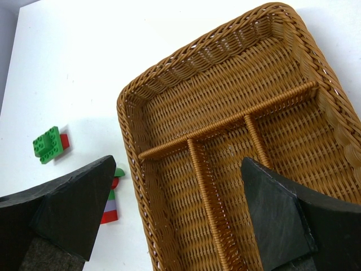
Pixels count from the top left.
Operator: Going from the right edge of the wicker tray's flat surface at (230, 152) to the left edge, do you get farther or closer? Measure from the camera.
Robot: farther
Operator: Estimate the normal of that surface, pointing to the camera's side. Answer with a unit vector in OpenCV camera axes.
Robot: x=-0.44, y=-0.13, z=-0.89
